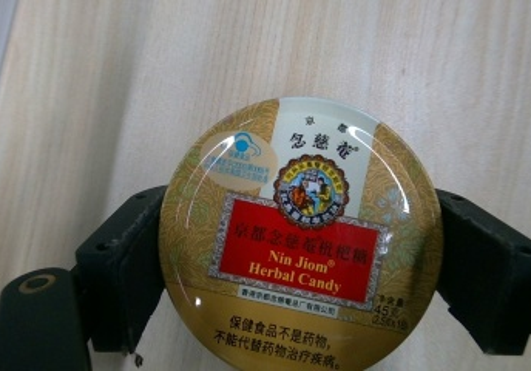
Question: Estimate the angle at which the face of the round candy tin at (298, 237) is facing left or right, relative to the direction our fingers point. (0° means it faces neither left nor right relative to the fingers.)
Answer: 2° left

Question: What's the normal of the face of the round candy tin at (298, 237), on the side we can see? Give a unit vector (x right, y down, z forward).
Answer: x=-0.03, y=-0.01, z=-1.00

